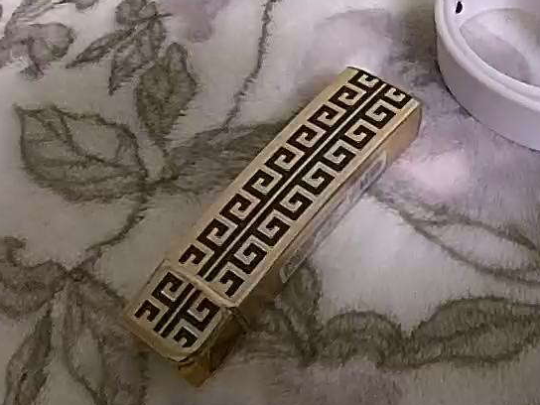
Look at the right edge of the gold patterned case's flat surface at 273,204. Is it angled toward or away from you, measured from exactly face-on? Toward me.
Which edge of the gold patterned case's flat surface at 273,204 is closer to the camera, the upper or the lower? The lower edge.
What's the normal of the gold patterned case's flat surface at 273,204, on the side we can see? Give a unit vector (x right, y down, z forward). [-0.14, -0.47, -0.87]
